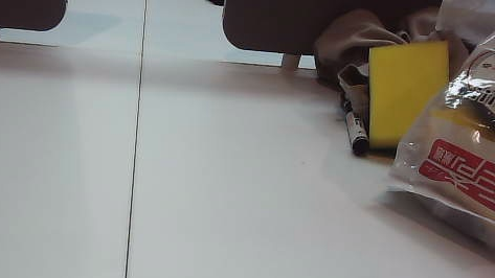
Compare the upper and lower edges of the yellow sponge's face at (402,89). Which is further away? Upper
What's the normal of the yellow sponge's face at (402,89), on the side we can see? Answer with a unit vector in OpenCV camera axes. x=-0.21, y=-0.39, z=-0.90
